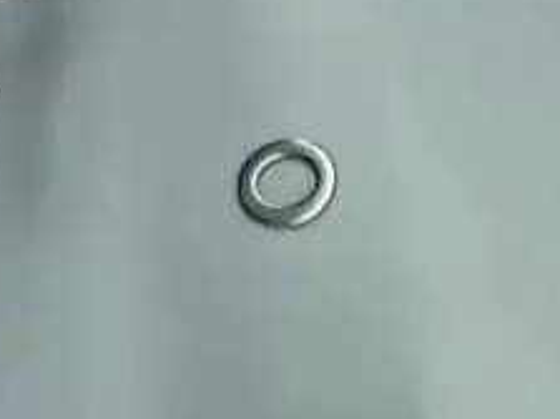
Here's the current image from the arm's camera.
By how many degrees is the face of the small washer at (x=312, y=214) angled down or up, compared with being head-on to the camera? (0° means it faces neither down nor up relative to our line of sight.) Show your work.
Normal (right, down, forward): (-0.16, -0.48, -0.87)
Result: 28 degrees up

